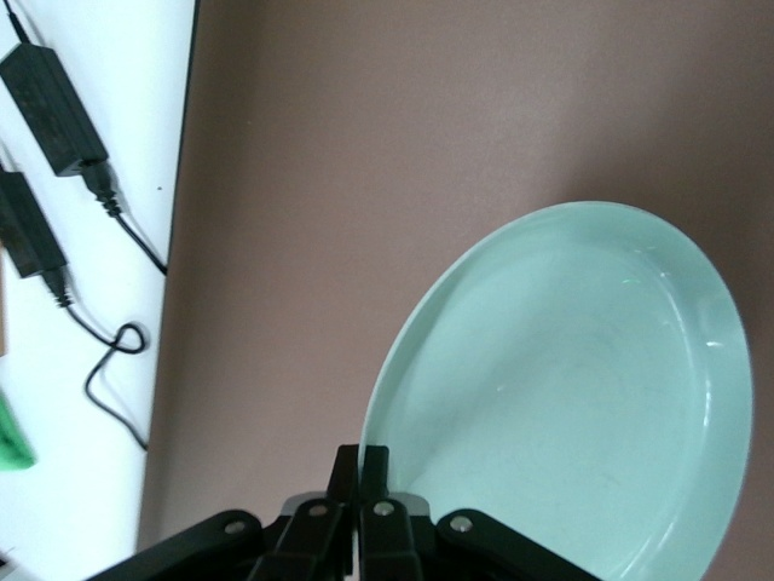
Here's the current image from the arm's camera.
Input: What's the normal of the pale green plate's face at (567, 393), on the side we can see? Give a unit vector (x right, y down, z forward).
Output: [0.29, 0.17, -0.94]
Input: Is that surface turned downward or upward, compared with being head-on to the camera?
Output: Downward
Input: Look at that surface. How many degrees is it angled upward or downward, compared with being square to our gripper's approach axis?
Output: 6 degrees downward
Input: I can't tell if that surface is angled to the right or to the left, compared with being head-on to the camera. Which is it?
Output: To the right
